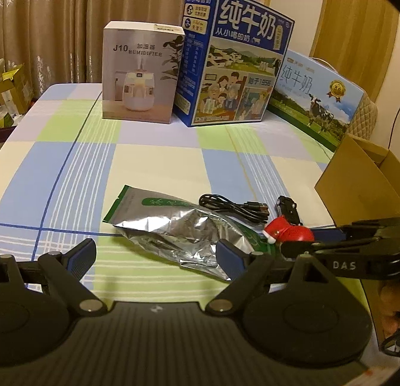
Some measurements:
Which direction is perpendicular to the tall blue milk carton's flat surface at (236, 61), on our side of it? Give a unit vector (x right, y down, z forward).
x=0.50, y=0.70, z=-0.51

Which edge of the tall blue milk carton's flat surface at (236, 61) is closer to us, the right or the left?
The left edge.

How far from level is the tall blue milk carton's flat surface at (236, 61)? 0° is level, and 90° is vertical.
90 degrees.

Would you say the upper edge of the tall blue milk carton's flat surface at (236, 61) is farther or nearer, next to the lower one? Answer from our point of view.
Nearer.

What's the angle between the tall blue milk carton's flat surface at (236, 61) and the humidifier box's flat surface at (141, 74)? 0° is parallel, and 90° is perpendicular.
22 degrees.

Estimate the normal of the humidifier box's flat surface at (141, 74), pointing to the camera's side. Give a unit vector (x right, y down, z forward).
x=0.14, y=0.74, z=-0.66

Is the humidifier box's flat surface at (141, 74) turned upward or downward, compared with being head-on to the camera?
Downward.

